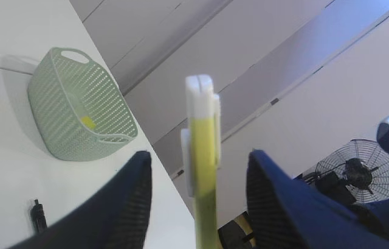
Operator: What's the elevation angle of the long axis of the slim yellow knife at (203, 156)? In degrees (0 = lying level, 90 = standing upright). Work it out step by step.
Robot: Ends: lower (203, 248); upper (202, 75)
Axis, upper to lower (right, down, forward): (0.01, 0.92, 0.40)
Up: (0.73, -0.61, -0.32)
Result: 42°
